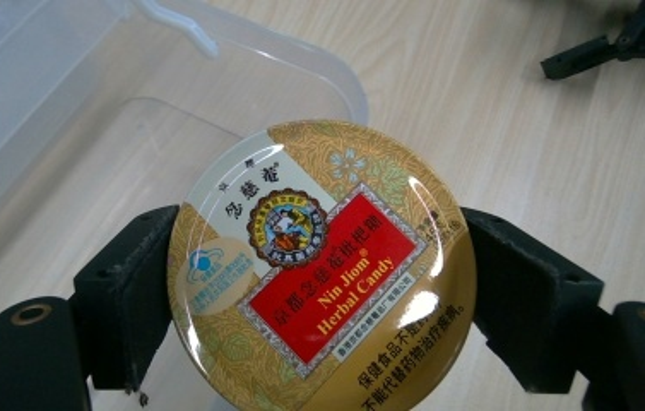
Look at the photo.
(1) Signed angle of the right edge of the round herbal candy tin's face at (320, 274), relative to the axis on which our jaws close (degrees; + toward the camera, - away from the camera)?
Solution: -1
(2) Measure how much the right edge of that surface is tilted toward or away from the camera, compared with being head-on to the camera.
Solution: 6 degrees away
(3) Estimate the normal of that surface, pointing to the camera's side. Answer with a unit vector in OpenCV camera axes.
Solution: x=0.12, y=-0.17, z=-0.98
